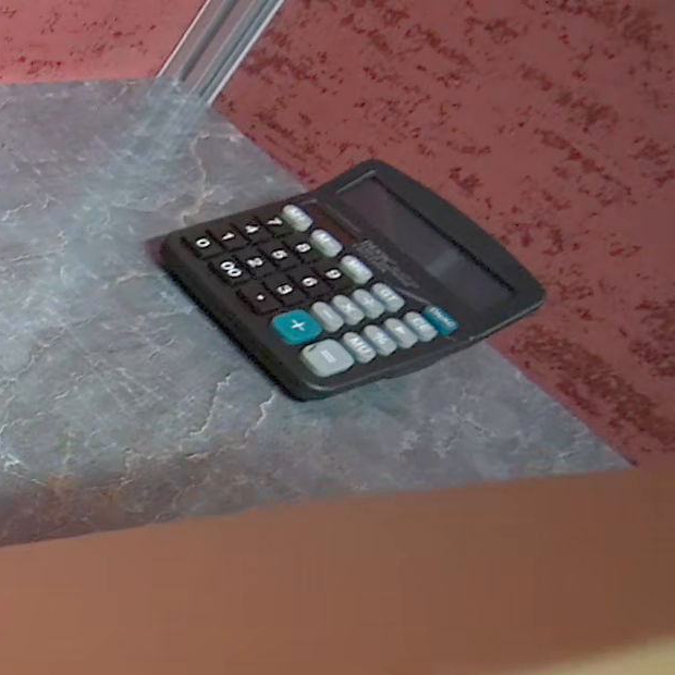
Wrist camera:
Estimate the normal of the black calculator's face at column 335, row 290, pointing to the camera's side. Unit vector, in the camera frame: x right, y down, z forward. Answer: (0.55, -0.67, -0.50)
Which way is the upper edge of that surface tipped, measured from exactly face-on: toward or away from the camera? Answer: Away.
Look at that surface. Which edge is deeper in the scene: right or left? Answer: Right.
